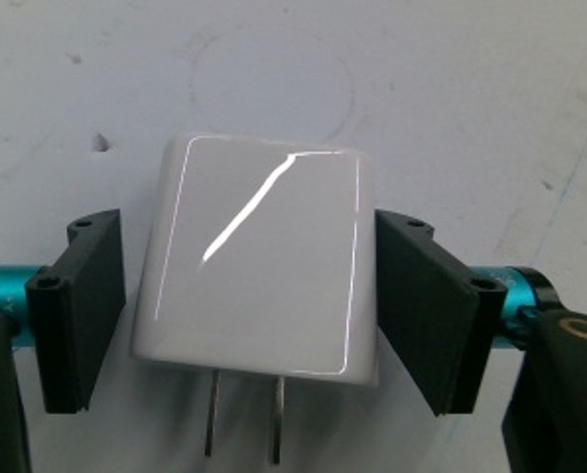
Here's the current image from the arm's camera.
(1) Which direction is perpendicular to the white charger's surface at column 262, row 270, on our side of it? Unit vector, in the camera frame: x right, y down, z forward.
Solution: [0.19, -0.29, -0.94]
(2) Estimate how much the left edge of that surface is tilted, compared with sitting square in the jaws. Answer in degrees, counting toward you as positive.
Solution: 0
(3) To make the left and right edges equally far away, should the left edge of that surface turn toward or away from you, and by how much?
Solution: turn it 7° away from me
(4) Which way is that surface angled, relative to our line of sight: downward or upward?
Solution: upward
